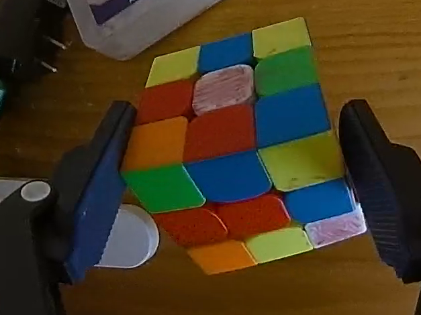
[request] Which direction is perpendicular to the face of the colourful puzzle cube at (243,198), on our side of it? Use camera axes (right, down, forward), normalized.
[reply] [-0.07, 0.67, -0.74]
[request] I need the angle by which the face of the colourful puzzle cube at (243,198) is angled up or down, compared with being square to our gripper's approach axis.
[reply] Down by 5°
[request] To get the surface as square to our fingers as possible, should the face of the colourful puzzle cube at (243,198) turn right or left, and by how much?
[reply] Turn it right by 1°
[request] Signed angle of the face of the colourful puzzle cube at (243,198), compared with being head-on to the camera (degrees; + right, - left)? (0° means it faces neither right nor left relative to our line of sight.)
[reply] 0
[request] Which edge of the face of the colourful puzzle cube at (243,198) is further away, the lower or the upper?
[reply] Lower
